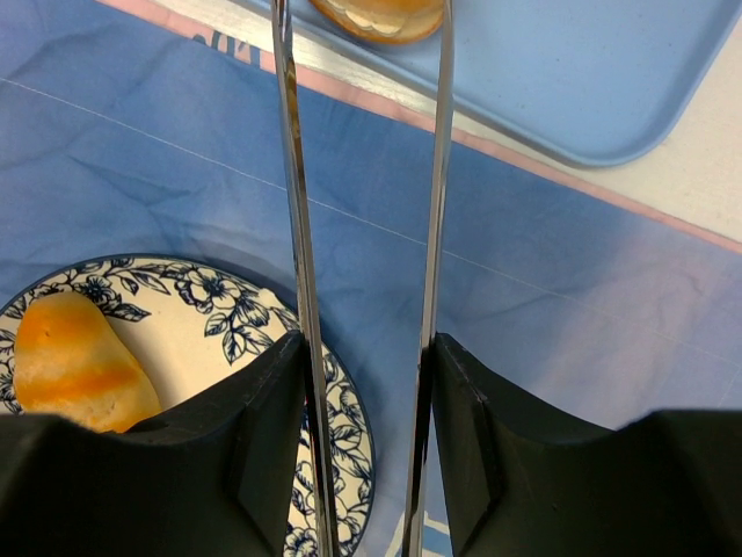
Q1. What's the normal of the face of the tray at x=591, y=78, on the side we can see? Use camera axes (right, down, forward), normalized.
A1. [-0.04, 0.19, -0.98]

